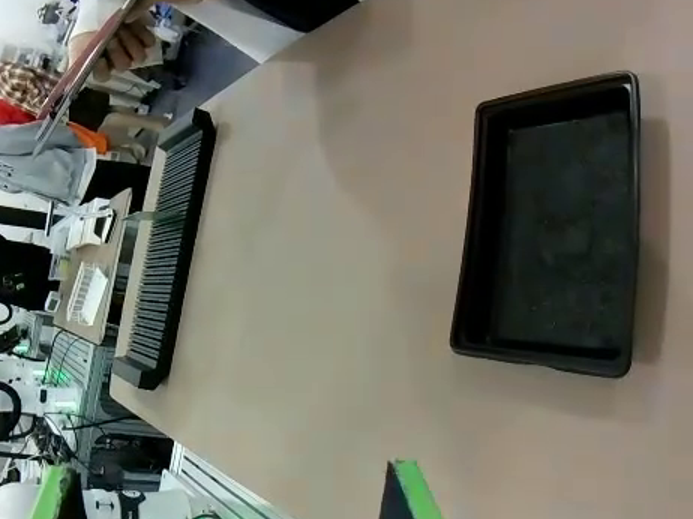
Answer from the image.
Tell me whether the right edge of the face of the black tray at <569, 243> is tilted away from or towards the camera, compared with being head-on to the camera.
towards
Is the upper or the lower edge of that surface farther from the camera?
upper
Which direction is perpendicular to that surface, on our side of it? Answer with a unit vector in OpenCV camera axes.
[-0.77, -0.25, -0.59]
